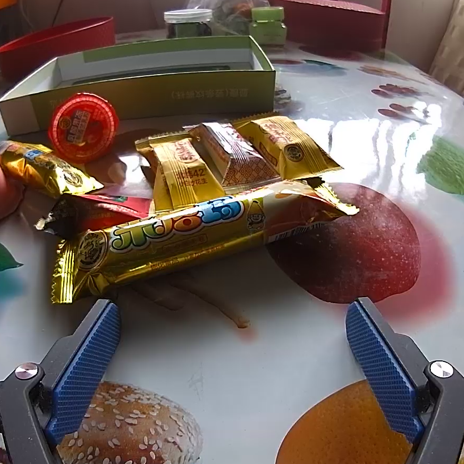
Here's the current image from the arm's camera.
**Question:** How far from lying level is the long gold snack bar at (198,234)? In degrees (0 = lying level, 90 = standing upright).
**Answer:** 2°

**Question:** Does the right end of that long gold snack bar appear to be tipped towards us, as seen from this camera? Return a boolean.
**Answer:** false

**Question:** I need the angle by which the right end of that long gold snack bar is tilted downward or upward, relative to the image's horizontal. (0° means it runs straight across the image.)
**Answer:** 16° up

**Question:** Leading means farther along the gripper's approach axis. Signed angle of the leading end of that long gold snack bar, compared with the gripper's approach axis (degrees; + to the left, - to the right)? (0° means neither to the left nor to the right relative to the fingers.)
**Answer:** -73

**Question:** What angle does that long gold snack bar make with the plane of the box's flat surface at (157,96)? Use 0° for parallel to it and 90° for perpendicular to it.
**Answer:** 16°

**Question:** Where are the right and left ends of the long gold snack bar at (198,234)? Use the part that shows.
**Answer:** (352,190) and (45,276)

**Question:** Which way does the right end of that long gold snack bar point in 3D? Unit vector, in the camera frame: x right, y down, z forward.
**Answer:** x=0.94, y=-0.27, z=0.21

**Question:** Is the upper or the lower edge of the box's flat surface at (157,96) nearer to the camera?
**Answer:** upper

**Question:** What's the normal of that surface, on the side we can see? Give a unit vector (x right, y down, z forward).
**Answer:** x=0.08, y=0.71, z=-0.70

